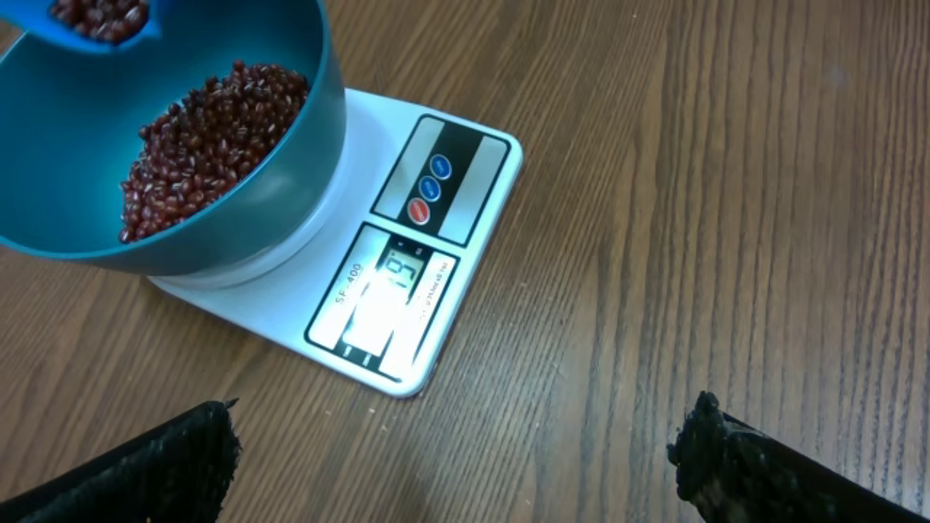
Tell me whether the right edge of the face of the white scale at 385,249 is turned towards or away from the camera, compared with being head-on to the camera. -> towards
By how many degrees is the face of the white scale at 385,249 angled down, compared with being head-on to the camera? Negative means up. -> -23
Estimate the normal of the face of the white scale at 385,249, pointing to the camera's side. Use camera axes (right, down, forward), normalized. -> x=-0.10, y=-0.35, z=-0.93
